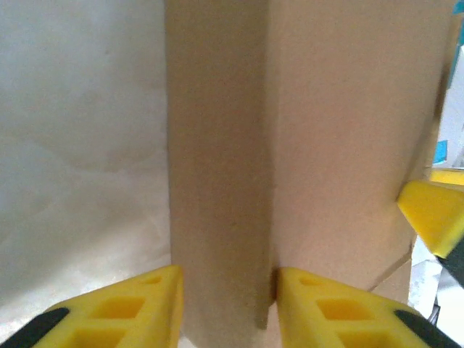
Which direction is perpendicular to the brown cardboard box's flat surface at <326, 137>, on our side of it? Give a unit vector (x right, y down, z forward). (0.65, 0.18, -0.73)
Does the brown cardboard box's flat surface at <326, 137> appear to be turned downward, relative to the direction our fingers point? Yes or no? no
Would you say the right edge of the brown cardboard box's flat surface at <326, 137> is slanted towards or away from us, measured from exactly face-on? away
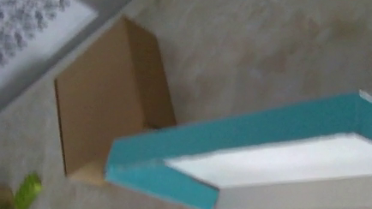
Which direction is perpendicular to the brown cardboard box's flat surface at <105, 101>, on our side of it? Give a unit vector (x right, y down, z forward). (-0.67, -0.28, -0.68)
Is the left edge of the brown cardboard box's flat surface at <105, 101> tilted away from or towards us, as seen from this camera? away
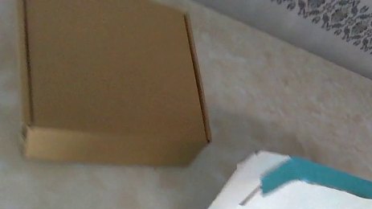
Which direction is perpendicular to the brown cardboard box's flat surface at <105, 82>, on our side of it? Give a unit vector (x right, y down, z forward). (0.43, -0.50, -0.76)
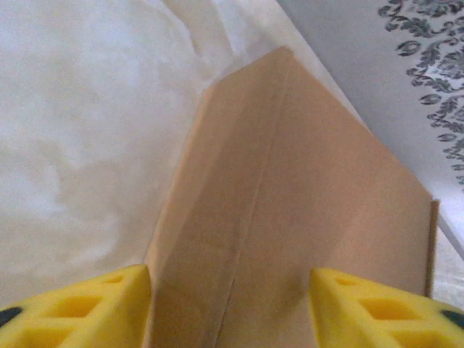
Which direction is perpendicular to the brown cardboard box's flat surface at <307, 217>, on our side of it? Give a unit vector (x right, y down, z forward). (0.62, -0.07, -0.78)
